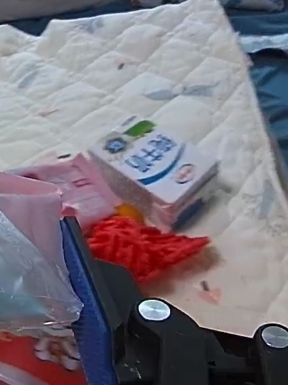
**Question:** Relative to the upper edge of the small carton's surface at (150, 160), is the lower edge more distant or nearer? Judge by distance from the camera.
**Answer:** Nearer.

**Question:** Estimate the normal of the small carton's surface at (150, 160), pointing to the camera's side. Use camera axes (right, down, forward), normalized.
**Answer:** [-0.08, -0.66, -0.75]

